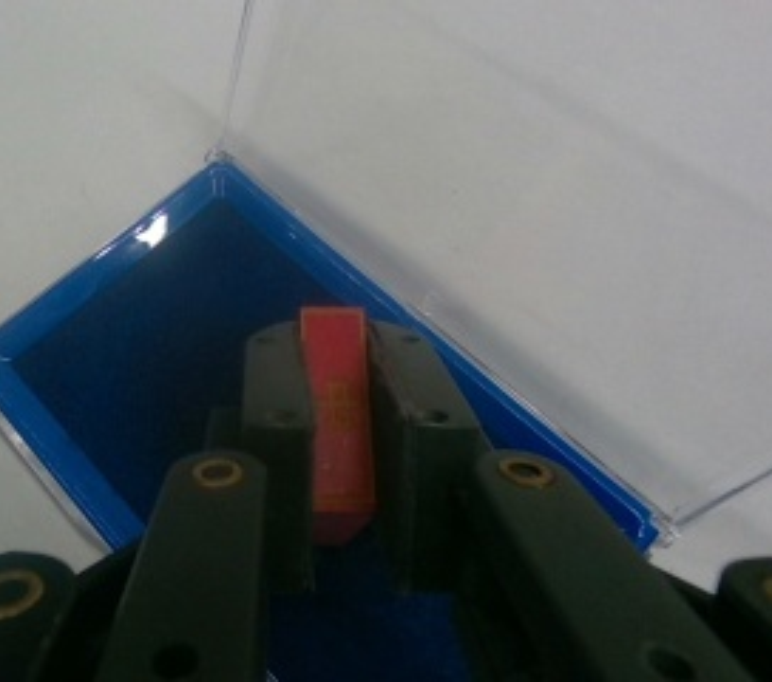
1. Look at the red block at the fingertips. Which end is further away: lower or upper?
the upper end
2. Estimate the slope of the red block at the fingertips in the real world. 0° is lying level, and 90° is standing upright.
7°
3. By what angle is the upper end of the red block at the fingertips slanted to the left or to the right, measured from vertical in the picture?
to the left by 3°
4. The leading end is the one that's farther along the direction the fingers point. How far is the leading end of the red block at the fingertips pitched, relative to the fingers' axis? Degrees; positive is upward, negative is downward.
41
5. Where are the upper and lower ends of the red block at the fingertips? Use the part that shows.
335,306 and 348,544
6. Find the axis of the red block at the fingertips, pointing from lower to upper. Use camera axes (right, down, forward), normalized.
[-0.09, -0.86, 0.51]
